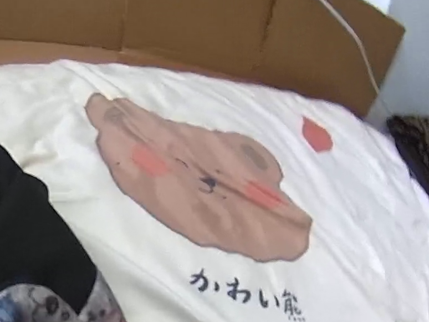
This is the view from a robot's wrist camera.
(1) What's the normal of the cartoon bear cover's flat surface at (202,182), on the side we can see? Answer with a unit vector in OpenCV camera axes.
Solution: [0.37, -0.75, -0.55]
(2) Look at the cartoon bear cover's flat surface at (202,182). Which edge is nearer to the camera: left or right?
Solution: the left edge
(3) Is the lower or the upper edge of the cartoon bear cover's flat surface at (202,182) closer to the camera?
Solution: the lower edge
